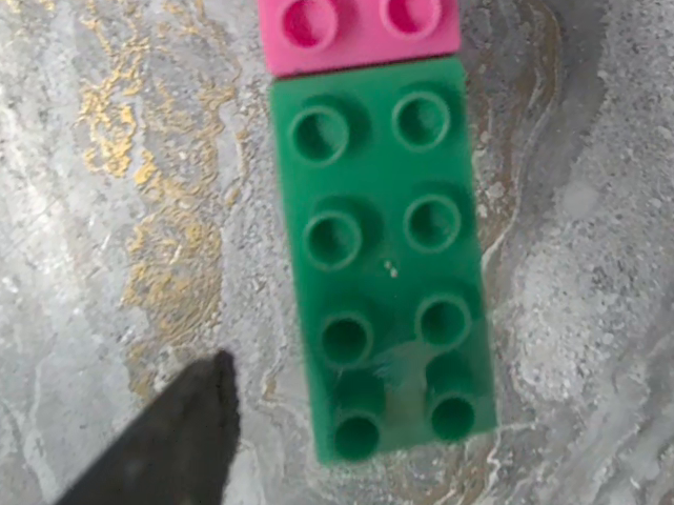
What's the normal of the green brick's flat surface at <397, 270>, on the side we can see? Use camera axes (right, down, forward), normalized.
[-0.01, 0.43, -0.90]

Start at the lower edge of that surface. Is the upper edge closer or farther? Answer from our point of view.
closer

